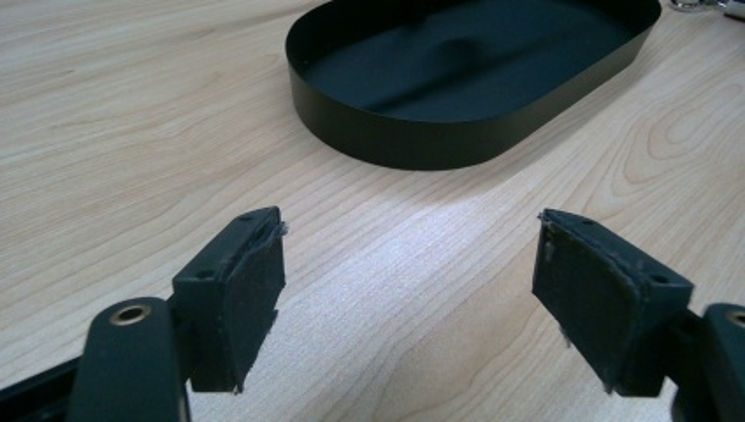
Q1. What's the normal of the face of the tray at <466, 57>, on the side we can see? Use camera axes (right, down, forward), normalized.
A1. x=0.05, y=-0.63, z=-0.77

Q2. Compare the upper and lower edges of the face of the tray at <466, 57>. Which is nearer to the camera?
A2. The lower edge.

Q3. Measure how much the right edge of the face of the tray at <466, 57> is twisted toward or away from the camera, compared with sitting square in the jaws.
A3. Away from the camera by 3 degrees.

